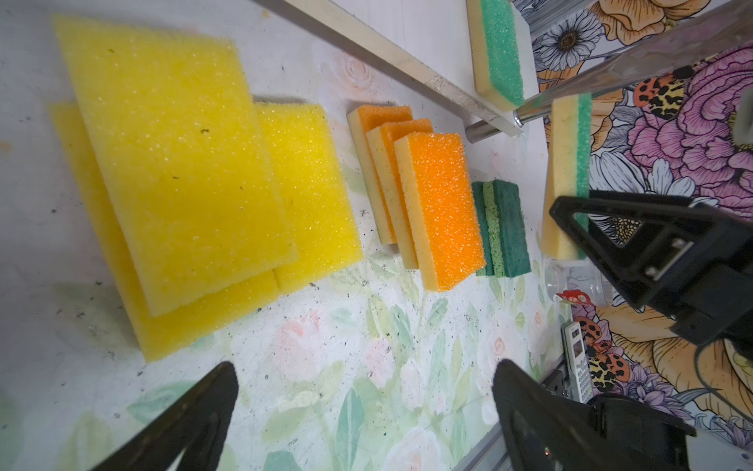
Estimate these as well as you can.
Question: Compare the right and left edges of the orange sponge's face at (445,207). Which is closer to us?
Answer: the left edge

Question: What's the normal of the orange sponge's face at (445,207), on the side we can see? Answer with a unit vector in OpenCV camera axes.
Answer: x=0.62, y=-0.08, z=-0.78

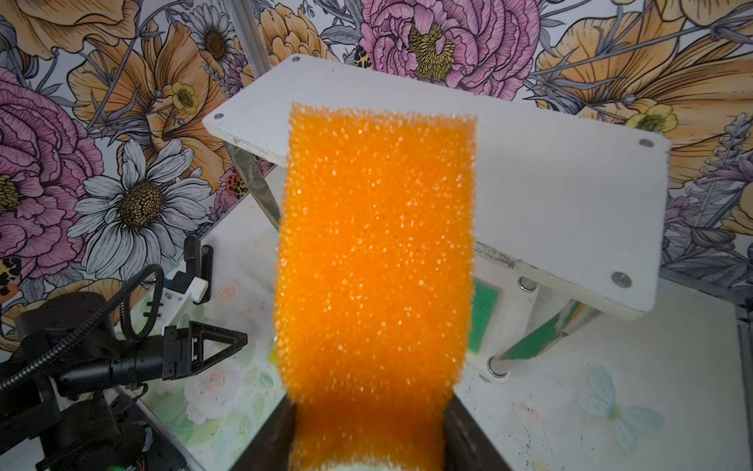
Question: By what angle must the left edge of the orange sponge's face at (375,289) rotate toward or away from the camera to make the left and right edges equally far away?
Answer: turn it away from the camera by 5 degrees

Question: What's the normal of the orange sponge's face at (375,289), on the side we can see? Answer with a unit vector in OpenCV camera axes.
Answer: x=0.09, y=-0.18, z=-0.98

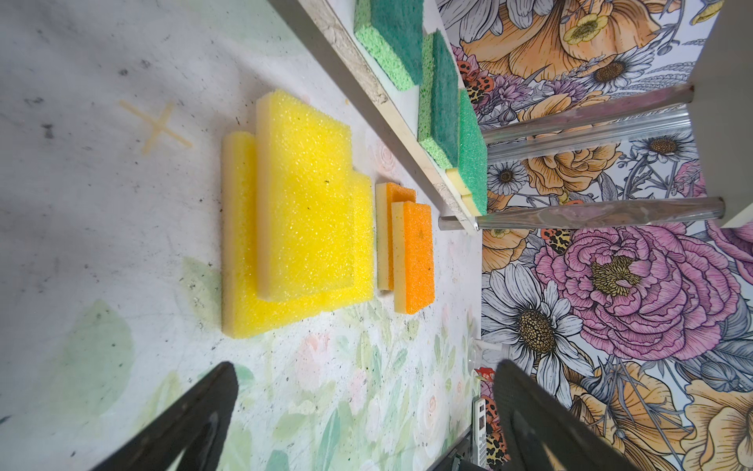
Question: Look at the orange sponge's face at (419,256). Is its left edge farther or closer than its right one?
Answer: closer

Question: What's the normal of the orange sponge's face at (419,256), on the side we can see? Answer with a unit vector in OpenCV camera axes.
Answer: x=0.83, y=-0.03, z=-0.56

